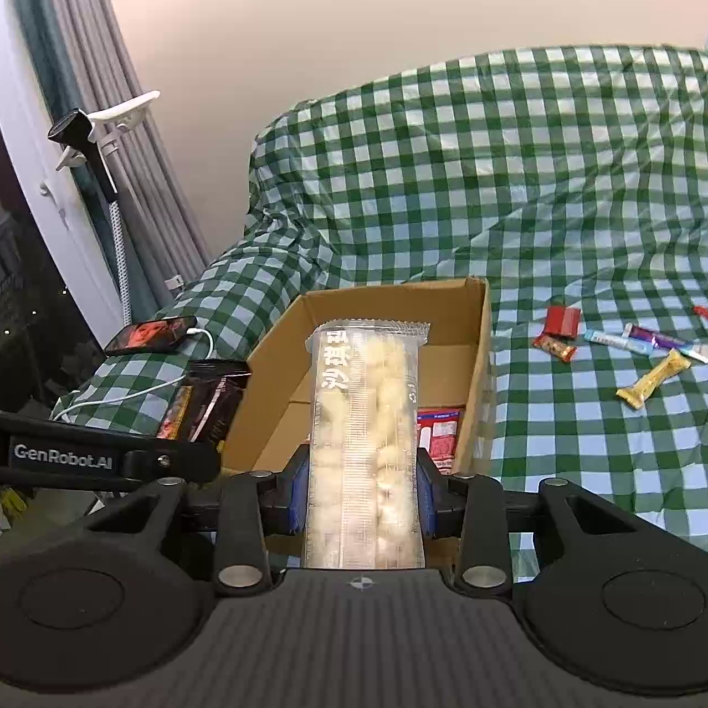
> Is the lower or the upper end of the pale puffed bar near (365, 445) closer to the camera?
lower
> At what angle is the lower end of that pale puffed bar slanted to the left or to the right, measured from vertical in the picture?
left by 4°
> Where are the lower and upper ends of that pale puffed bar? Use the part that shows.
(356, 570) and (372, 319)
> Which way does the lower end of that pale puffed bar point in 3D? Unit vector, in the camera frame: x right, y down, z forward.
[-0.07, 0.81, -0.58]
